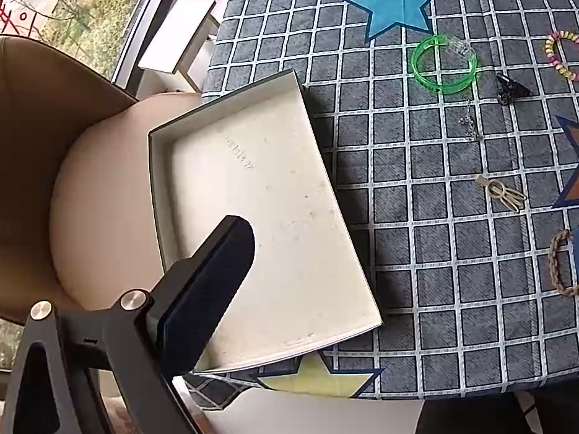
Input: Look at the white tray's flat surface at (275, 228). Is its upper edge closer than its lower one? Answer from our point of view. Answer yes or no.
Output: no
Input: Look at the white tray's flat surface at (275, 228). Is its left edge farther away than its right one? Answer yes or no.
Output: yes
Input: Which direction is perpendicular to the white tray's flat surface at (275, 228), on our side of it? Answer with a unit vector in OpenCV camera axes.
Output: x=-0.35, y=-0.20, z=-0.91
